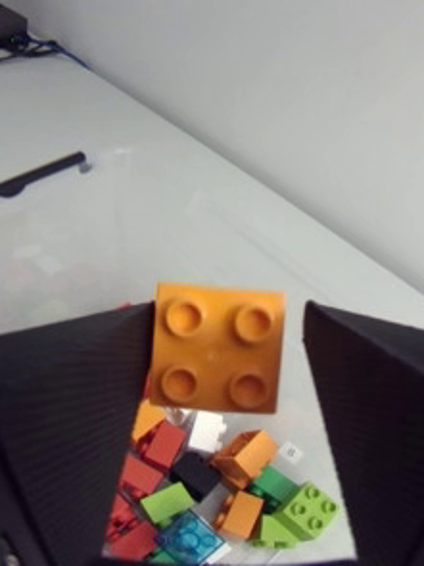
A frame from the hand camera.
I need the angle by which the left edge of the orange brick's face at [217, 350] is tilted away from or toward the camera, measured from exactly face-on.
2 degrees away
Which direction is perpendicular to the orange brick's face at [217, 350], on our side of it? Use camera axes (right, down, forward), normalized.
x=-0.05, y=0.04, z=-1.00
